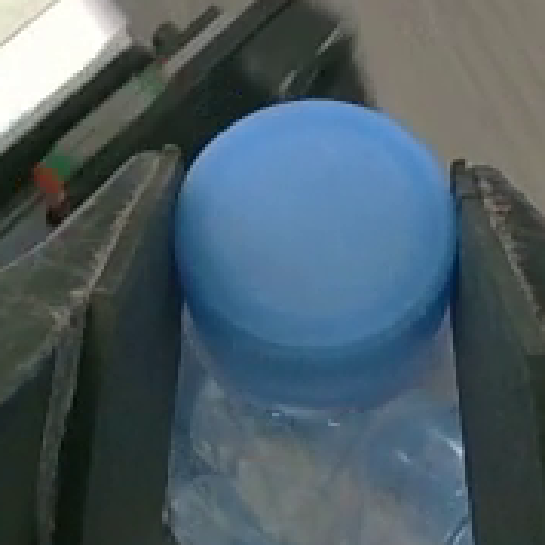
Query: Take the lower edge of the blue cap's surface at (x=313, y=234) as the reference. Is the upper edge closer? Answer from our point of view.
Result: no
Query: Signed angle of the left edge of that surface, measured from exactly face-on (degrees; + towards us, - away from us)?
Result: -2
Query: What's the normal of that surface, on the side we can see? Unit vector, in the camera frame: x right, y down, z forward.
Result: x=-0.06, y=-0.35, z=-0.94
